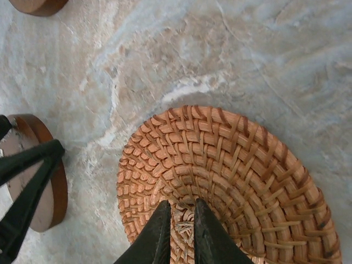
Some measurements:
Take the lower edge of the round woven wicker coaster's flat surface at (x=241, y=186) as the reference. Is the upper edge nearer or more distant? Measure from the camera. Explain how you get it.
Normal (right, down, forward): x=-0.59, y=0.13, z=-0.80
Result: Nearer
